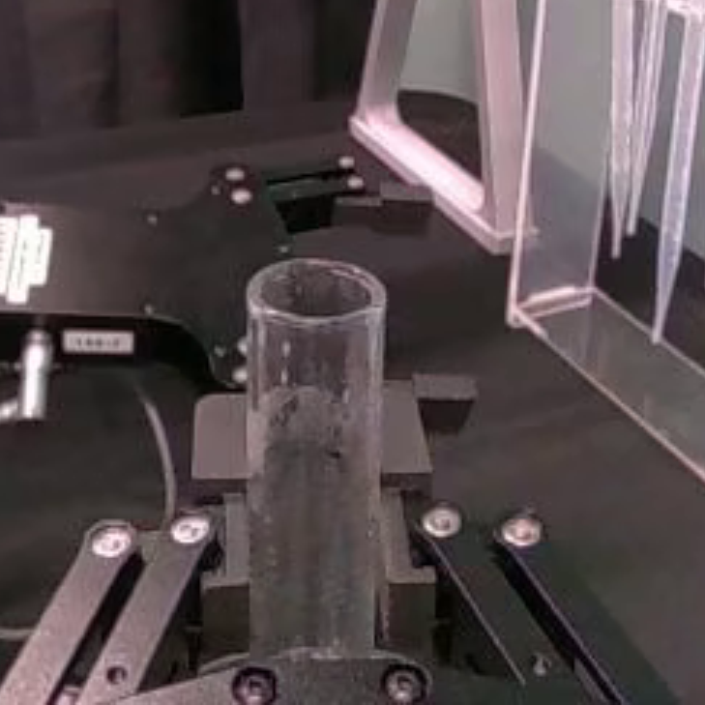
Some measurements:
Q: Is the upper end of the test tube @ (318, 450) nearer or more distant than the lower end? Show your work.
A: Ends: upper (330, 262); lower (304, 659)
Axis, lower to upper (right, down, forward): [0.08, -0.94, -0.34]
Result: nearer
